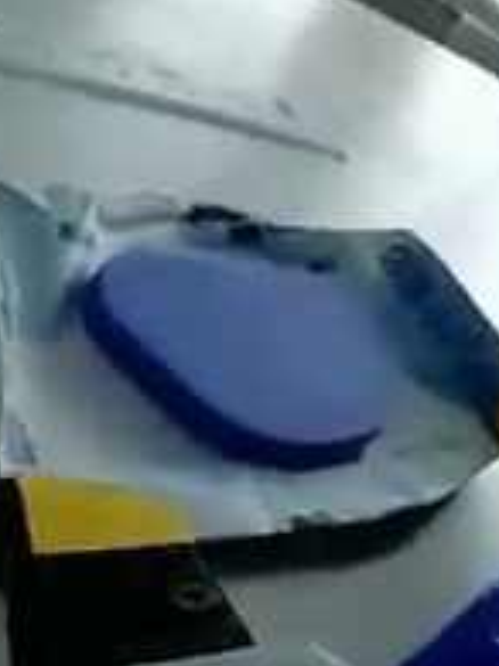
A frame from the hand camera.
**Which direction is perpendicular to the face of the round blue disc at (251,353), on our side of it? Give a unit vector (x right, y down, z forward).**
[0.53, -0.68, -0.51]

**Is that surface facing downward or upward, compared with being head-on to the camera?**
upward

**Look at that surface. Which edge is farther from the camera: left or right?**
the right edge

